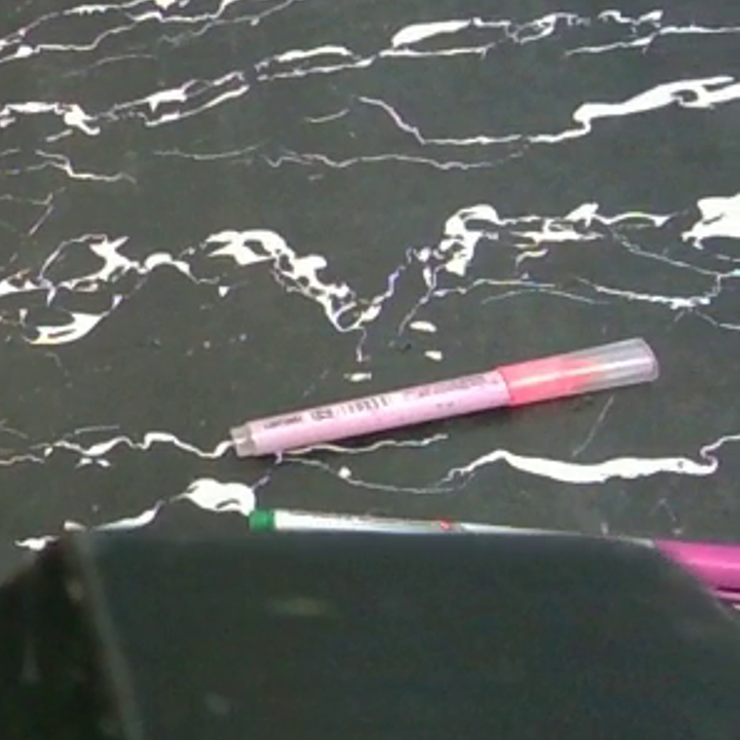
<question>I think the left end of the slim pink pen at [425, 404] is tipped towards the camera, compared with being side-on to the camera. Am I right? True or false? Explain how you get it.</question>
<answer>Ends: left [233, 444]; right [655, 357]
Axis, right to left (right, down, forward): (-0.94, 0.26, -0.23)
Result: true</answer>
